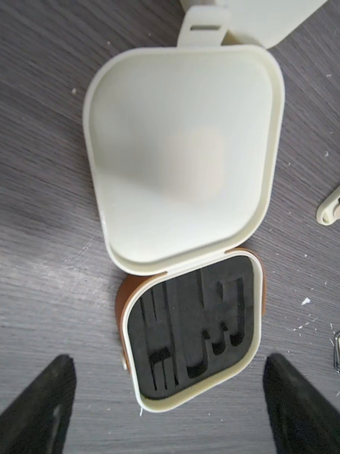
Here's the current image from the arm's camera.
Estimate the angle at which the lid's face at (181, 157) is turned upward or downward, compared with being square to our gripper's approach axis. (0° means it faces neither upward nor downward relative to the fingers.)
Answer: Downward by 2°.
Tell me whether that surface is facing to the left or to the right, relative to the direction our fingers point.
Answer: To the right.
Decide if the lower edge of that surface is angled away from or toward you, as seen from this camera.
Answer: Away from me.
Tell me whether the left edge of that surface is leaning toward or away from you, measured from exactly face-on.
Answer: Toward me.
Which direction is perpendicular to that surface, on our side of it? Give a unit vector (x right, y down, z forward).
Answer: [0.38, 0.46, -0.81]
